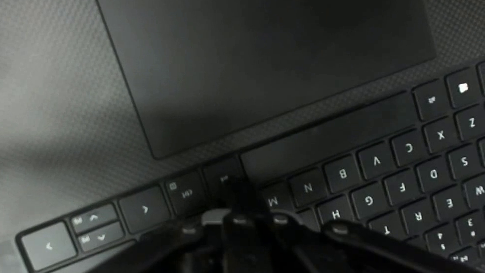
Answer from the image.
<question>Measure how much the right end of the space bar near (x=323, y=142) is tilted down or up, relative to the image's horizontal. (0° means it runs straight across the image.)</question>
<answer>up by 21°</answer>
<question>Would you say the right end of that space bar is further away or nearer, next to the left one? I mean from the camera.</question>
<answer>further away</answer>
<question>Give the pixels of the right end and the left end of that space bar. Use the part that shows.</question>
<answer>(x=415, y=106) and (x=246, y=172)</answer>
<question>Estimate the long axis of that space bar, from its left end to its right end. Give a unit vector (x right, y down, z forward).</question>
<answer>x=0.89, y=-0.34, z=0.31</answer>
